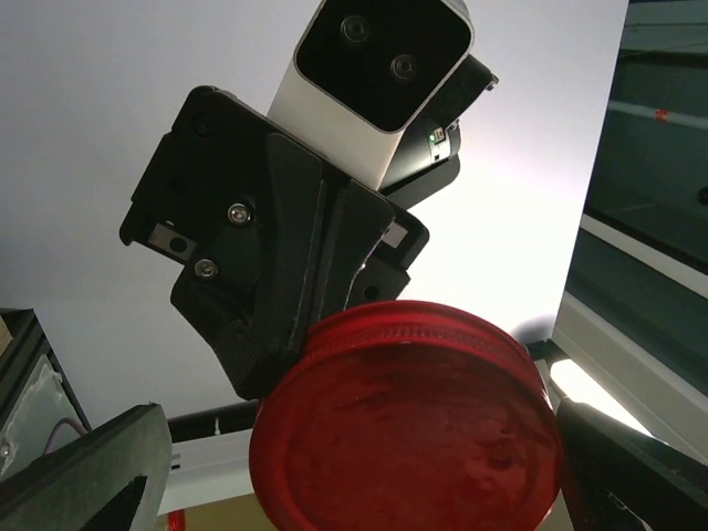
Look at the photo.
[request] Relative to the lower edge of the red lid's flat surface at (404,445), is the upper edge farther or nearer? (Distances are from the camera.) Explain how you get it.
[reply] Normal (right, down, forward): (-0.05, 0.27, -0.96)
Result: Nearer
